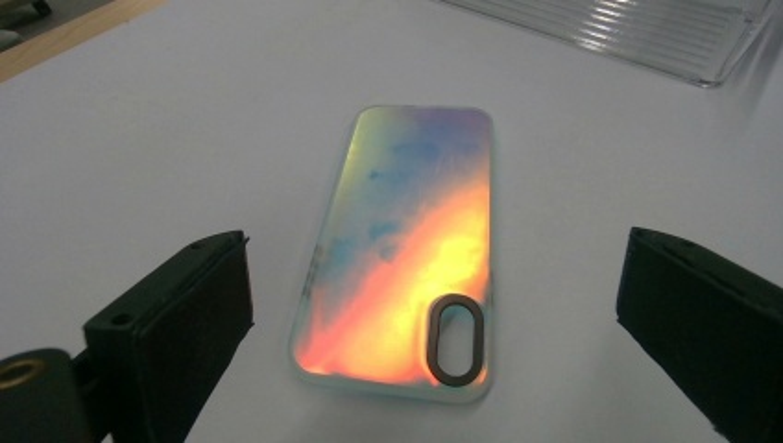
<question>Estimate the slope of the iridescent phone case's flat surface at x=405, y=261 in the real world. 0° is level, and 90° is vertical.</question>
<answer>3°</answer>
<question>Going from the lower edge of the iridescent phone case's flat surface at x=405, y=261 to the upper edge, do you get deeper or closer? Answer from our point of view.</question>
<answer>deeper</answer>
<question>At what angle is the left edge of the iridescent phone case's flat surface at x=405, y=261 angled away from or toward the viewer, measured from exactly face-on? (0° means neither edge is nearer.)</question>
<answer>5° away</answer>
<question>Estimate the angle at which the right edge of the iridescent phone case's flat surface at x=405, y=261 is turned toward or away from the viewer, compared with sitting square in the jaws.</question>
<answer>6° toward</answer>
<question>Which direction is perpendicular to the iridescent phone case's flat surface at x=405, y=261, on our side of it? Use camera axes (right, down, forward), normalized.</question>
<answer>x=-0.10, y=-0.58, z=-0.81</answer>
